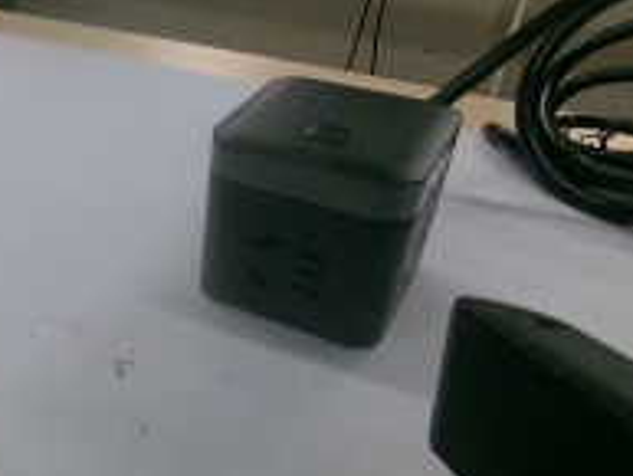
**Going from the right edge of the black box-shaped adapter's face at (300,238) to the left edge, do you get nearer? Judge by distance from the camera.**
No.

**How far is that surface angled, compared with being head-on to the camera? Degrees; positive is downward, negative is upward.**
29

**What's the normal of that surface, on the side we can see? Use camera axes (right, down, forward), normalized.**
x=-0.31, y=0.46, z=-0.83

